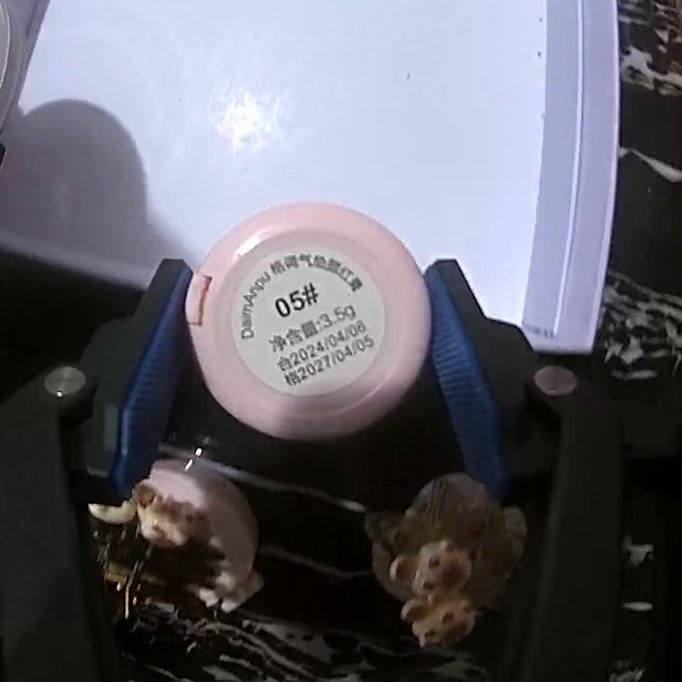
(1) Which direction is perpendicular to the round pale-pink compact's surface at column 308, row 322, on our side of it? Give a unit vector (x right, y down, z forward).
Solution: (0.06, 0.11, -0.99)
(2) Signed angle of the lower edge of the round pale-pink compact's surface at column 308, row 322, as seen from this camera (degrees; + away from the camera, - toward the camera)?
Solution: 4
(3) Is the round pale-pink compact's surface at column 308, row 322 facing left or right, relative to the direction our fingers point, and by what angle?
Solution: 0°.
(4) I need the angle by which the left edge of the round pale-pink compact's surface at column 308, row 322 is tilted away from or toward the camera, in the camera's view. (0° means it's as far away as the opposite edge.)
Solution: 0°.
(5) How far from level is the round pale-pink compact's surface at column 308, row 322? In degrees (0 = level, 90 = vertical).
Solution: 6°.
